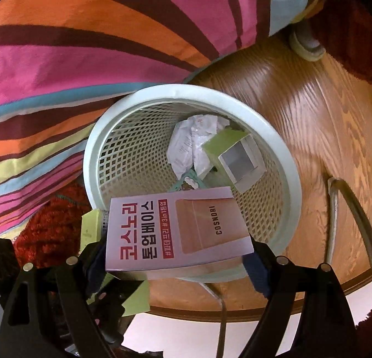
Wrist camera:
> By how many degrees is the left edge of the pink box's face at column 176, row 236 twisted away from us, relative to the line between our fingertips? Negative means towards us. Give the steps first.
Normal (right, down, forward): (0.04, -0.64, -0.77)
Line between the fingertips: (1.00, 0.00, 0.05)
Result: 0
